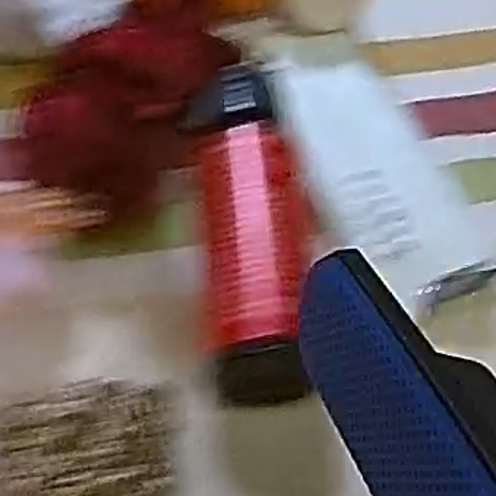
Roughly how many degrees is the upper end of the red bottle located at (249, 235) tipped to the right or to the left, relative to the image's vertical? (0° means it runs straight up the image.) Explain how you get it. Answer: Ends: upper (234, 65); lower (257, 405)
Result: left by 4°
